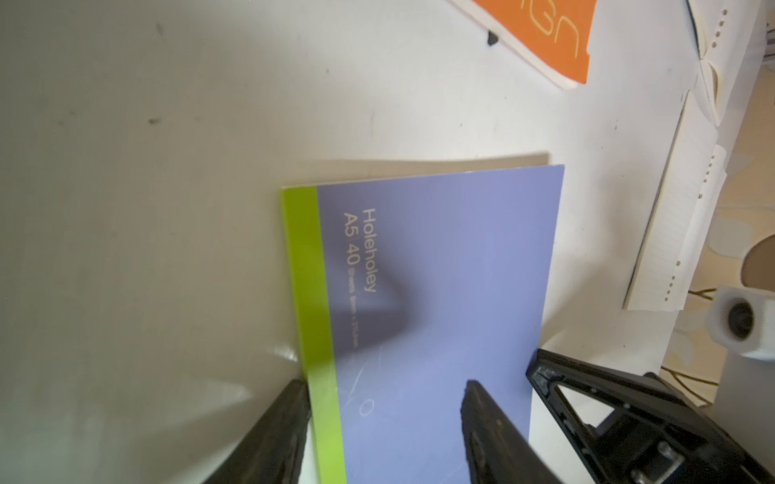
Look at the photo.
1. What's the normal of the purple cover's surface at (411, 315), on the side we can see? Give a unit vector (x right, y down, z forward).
x=0.51, y=0.22, z=-0.83
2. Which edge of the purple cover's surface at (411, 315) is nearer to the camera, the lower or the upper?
the upper edge
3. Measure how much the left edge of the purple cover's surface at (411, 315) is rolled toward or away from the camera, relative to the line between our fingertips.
30 deg toward the camera
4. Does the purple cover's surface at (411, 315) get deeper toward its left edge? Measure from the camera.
no
